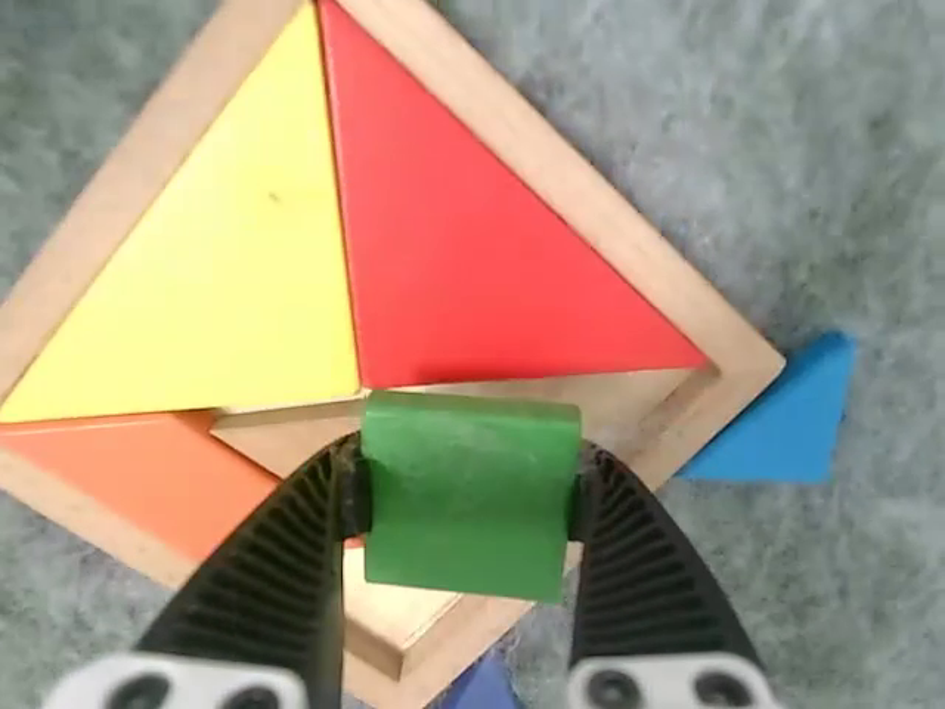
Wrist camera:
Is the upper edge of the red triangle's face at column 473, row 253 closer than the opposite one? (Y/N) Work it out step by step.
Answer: Normal (right, down, forward): [0.09, 0.30, -0.95]
Result: Y
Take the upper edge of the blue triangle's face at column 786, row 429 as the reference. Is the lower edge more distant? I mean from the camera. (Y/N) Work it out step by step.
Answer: Normal (right, down, forward): [0.07, 0.30, -0.95]
Result: Y
